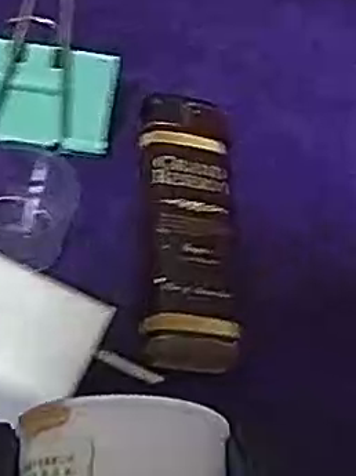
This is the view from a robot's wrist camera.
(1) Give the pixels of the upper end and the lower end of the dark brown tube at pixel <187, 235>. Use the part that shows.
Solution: <179, 94> and <194, 376>
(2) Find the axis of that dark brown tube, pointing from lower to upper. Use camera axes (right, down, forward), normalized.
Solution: (-0.04, -0.82, 0.57)
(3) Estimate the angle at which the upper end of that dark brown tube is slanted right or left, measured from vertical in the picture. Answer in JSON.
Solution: {"direction": "left", "degrees": 3}
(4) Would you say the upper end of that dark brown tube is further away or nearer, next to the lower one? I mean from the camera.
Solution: further away
